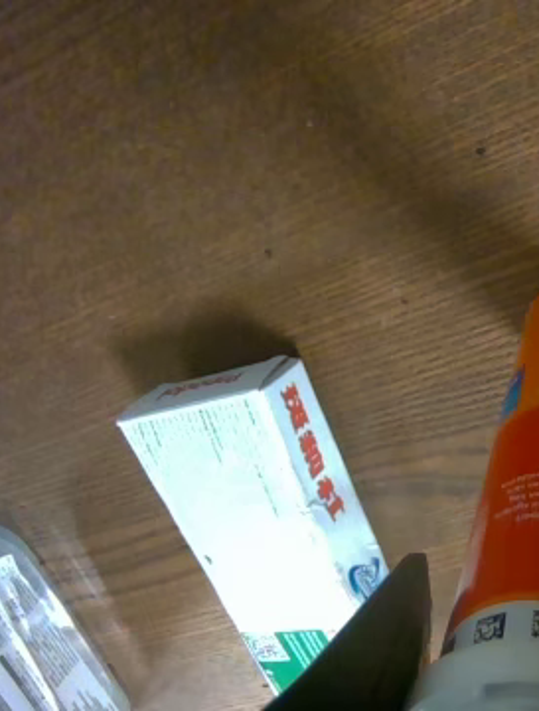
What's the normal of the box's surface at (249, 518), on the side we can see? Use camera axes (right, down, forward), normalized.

x=-0.44, y=0.35, z=-0.83

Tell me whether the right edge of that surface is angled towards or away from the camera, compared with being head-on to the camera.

Towards the camera

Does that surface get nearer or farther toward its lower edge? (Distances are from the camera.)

Farther

